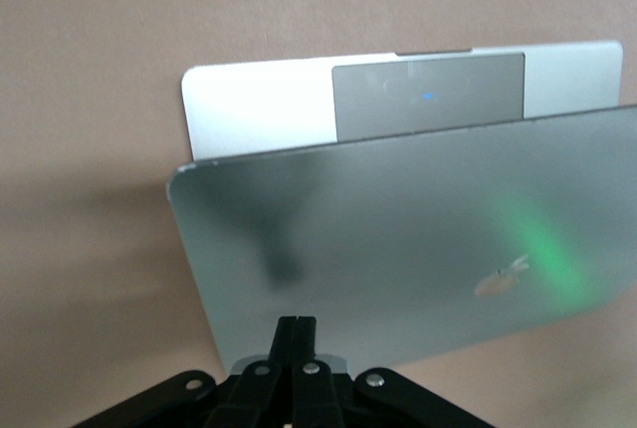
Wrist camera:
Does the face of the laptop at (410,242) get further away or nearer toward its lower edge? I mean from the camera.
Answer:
further away
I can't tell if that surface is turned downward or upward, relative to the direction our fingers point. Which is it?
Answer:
downward
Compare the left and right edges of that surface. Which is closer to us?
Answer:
the left edge
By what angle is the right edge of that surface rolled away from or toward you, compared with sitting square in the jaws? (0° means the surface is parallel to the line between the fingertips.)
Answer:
away from me by 15 degrees
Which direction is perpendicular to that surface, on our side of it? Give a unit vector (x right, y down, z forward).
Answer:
(0.26, 0.35, -0.90)
